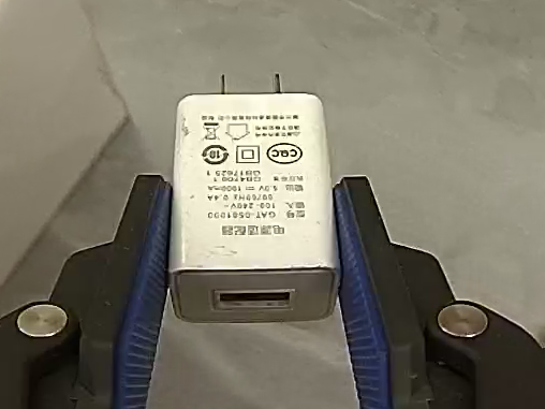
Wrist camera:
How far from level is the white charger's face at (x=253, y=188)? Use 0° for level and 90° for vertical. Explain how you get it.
Normal (right, down, forward): x=0.00, y=-0.53, z=-0.85
Up: x=-0.07, y=-0.43, z=-0.90
Result: 8°.

